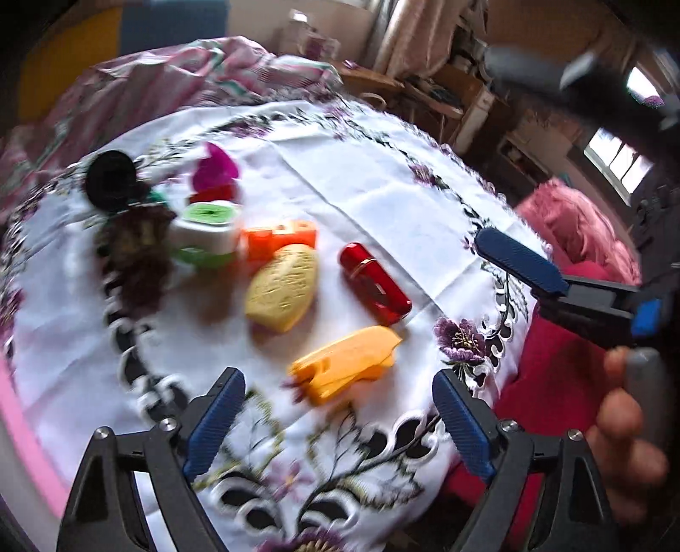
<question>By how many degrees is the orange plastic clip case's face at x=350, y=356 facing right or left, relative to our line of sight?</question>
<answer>right by 14°</answer>
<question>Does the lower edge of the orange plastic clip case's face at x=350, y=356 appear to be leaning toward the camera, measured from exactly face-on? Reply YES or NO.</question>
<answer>YES</answer>
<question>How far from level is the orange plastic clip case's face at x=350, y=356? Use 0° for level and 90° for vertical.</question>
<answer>4°</answer>
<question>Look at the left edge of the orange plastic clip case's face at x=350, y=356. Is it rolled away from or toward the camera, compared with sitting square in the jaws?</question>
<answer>toward the camera</answer>
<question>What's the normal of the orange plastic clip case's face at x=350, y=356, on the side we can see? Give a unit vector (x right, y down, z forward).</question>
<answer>x=0.19, y=-0.62, z=-0.76</answer>
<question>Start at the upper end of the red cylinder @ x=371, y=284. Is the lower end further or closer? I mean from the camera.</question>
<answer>closer</answer>
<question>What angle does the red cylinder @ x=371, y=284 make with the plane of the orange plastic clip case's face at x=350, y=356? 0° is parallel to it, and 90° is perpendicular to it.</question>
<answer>8°</answer>
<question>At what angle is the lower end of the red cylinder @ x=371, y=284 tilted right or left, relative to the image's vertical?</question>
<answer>right by 37°</answer>
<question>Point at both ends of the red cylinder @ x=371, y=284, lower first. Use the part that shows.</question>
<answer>x=399, y=321 and x=343, y=247</answer>
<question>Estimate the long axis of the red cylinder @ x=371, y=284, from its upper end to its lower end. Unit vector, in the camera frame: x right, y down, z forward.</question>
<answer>x=0.56, y=0.77, z=-0.31</answer>
